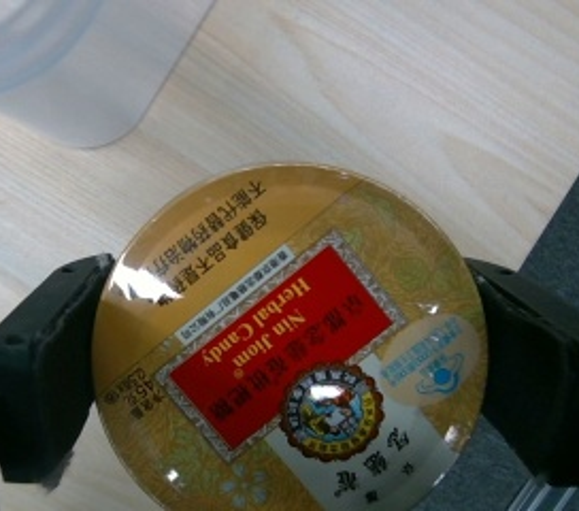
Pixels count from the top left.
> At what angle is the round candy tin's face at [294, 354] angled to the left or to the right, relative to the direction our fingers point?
0°
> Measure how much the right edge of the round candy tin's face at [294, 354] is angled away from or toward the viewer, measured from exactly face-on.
7° away
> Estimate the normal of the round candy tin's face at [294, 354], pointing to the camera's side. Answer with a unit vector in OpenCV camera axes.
(0.11, 0.05, -0.99)
